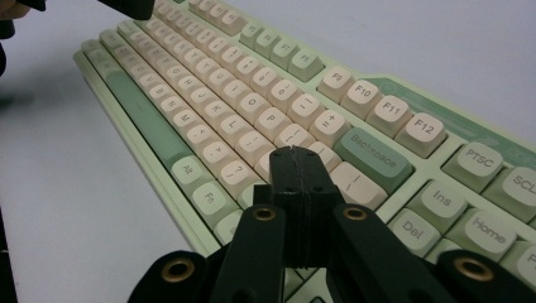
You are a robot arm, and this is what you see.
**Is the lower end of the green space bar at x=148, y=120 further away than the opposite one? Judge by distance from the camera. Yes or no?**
no

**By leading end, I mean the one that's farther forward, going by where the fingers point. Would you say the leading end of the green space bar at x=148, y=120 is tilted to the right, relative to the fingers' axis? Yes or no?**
no

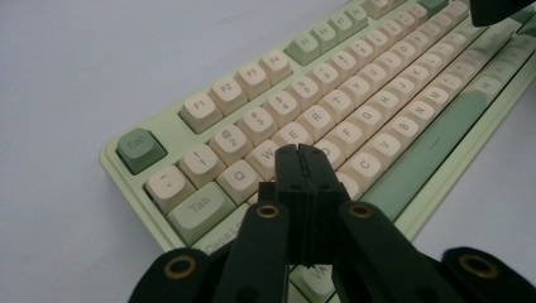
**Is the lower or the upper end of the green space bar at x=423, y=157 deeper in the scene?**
upper

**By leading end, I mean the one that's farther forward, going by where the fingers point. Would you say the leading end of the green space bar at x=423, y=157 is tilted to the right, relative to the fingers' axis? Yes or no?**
yes

